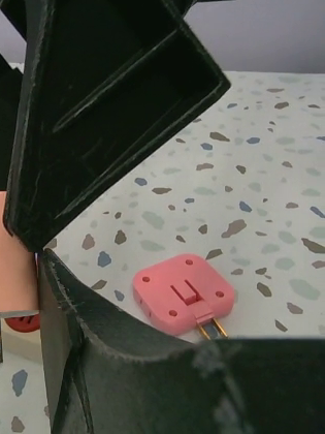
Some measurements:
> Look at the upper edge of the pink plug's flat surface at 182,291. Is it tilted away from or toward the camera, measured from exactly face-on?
Away
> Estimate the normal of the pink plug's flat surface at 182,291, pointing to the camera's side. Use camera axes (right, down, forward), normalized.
[0.05, -0.73, -0.68]
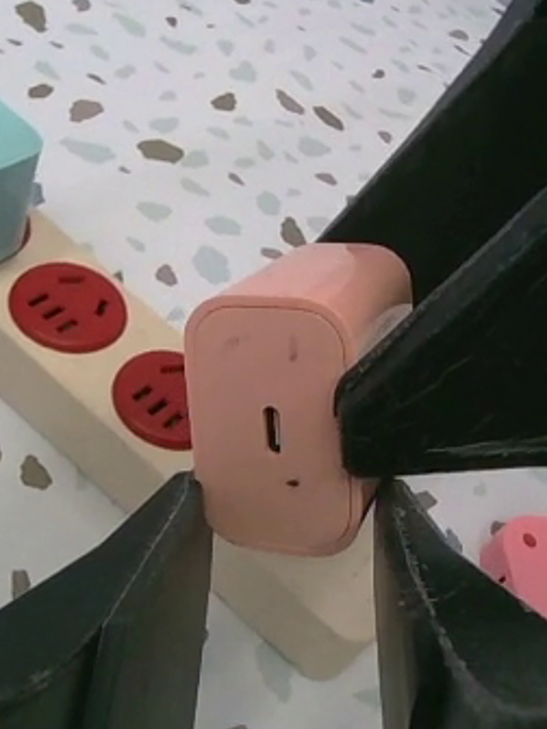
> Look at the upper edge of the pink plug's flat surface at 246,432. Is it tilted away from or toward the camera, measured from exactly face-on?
Toward
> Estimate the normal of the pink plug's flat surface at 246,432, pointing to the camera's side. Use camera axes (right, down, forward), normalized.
[-0.33, 0.29, -0.90]
